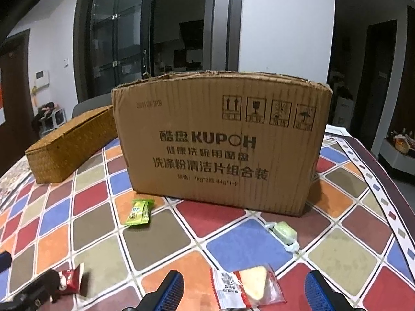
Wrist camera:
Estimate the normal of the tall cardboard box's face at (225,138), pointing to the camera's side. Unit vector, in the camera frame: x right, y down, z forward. (-0.32, 0.45, -0.83)
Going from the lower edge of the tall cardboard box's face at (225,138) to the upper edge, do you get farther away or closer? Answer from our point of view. closer
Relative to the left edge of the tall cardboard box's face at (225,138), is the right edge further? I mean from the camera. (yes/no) no
